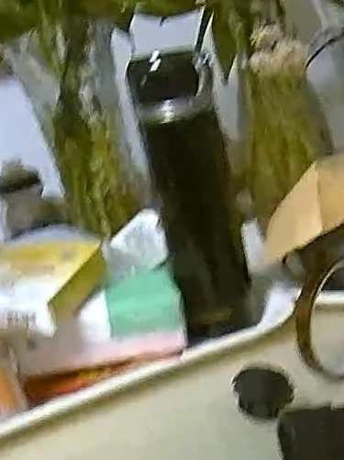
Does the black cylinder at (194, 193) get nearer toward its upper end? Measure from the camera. yes
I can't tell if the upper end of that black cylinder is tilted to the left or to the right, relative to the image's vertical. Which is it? to the left
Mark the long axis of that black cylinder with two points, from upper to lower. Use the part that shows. (163, 51) and (221, 336)
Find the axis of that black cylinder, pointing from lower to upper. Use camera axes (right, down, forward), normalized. x=-0.19, y=-0.96, z=-0.23
